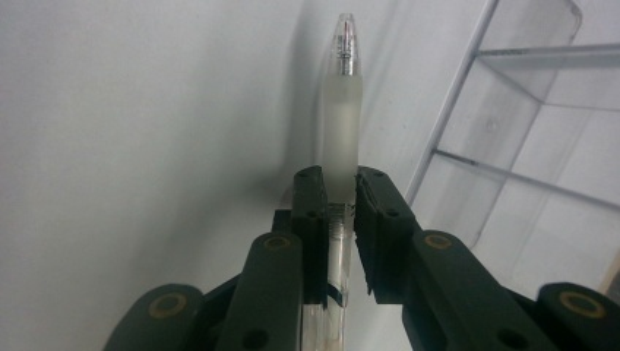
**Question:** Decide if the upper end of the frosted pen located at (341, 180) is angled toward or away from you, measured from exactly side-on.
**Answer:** Toward.

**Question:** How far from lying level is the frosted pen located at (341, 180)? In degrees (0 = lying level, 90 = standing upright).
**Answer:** 5 degrees.

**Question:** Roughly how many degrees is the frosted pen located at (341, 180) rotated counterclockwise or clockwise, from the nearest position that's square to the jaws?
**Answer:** 0 degrees.

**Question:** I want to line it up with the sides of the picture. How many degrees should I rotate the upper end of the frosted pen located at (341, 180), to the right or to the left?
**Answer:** Turn it left by 1 degree.

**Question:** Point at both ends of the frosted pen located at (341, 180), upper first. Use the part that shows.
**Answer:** (345, 13) and (337, 349)

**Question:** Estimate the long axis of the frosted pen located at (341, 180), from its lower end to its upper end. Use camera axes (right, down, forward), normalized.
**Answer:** x=0.00, y=-0.97, z=-0.23

